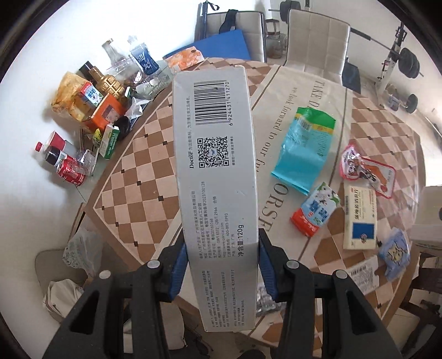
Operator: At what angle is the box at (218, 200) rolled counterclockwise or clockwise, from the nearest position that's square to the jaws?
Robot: counterclockwise by 4°
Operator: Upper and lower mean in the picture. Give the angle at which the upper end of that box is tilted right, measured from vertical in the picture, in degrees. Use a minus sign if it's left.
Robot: -4
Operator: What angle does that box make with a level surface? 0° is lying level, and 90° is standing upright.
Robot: 26°
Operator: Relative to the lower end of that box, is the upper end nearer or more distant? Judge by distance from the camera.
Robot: nearer
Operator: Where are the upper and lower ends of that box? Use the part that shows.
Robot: (209, 67) and (229, 331)
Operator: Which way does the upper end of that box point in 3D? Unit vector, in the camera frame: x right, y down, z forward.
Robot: x=-0.07, y=-0.99, z=-0.07
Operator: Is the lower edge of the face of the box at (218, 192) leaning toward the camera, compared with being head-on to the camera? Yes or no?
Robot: no
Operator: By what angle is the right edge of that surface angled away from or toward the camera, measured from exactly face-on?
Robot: 0°
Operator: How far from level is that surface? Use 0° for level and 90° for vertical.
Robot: 29°
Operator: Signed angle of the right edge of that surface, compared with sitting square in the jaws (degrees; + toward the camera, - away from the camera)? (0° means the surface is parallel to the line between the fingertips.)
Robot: 0
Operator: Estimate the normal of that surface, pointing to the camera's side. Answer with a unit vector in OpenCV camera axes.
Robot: x=0.01, y=0.07, z=-1.00
